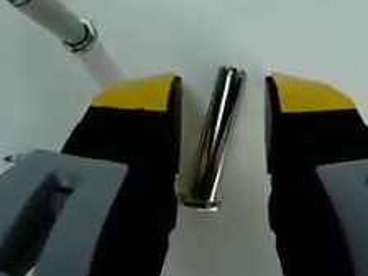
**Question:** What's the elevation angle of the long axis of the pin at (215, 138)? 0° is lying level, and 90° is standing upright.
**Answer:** 1°

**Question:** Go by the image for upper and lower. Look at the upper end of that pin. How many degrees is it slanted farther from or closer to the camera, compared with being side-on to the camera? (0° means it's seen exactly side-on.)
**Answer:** Closer by 3°

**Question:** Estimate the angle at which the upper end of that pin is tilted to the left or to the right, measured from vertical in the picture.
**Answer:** Right by 12°

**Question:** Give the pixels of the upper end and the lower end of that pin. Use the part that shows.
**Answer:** (230, 66) and (199, 208)

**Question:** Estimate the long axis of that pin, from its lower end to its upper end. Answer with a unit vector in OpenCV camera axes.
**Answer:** [0.22, -0.97, -0.06]

